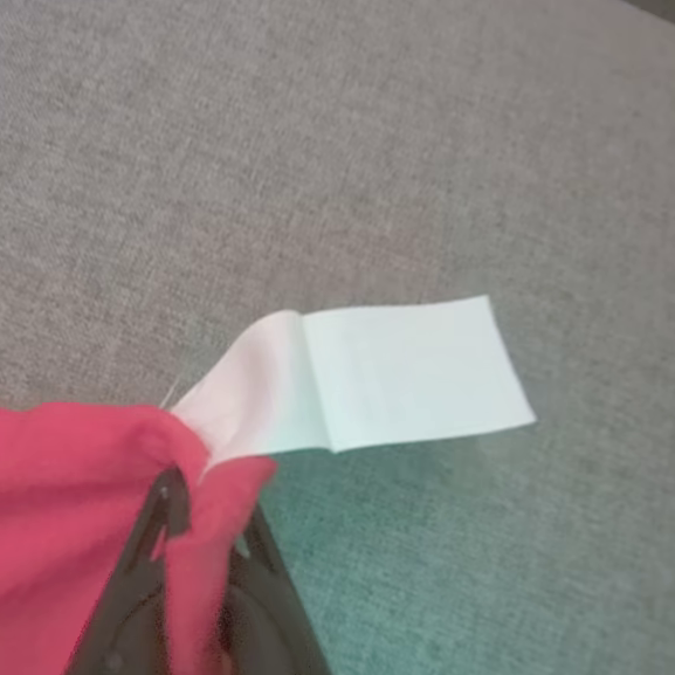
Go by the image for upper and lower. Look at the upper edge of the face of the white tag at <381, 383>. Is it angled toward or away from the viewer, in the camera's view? Away
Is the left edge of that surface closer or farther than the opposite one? Closer
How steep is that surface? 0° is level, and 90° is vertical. 5°
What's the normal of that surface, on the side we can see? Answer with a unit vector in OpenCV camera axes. [0.37, -0.32, -0.87]
